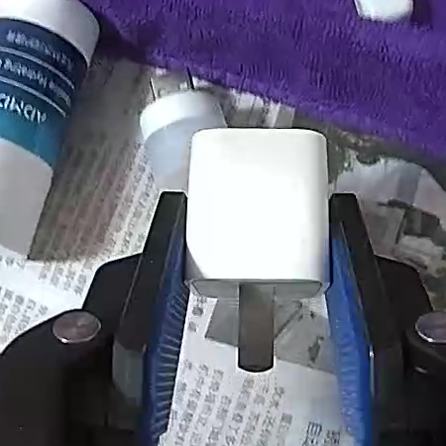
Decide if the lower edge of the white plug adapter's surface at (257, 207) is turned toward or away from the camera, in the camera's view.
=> Toward the camera.
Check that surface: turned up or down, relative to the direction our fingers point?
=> Up.
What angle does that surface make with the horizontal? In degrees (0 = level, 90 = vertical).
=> 7°.
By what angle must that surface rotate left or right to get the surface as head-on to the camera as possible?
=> Turn it right by 3°.
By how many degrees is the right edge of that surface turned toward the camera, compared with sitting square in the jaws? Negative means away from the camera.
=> 3
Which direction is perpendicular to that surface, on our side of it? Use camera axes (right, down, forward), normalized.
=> (-0.10, -0.18, -0.98)
